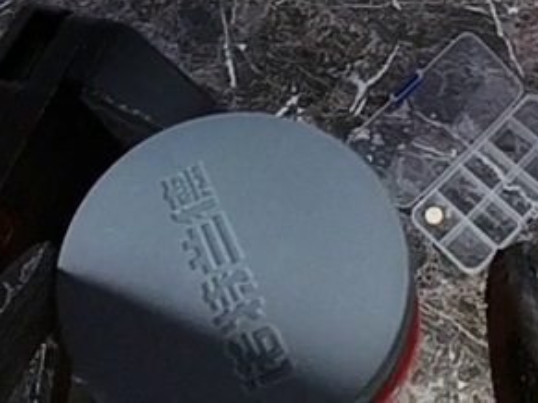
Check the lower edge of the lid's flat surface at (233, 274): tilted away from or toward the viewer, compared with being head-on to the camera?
Toward
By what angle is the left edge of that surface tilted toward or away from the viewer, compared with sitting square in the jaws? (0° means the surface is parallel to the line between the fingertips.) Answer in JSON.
{"direction": "away", "degrees": 16}
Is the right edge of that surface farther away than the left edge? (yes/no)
No
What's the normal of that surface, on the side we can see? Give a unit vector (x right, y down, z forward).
[-0.30, -0.36, -0.88]
